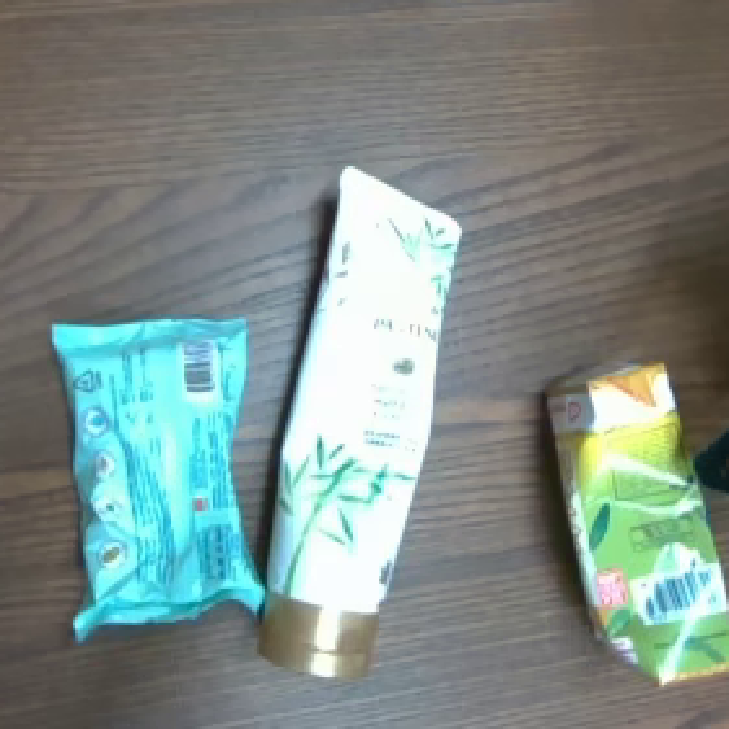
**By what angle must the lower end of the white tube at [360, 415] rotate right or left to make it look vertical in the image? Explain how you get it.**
Ends: lower [310, 673]; upper [405, 179]
Result: turn it right by 11°

